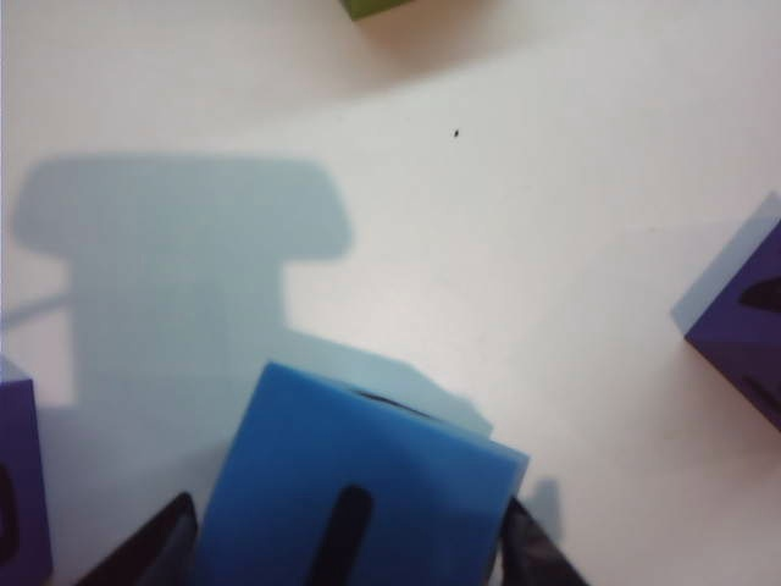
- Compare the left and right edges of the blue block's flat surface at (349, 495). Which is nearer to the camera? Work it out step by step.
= Normal (right, down, forward): x=-0.16, y=-0.24, z=-0.96
Result: Right.
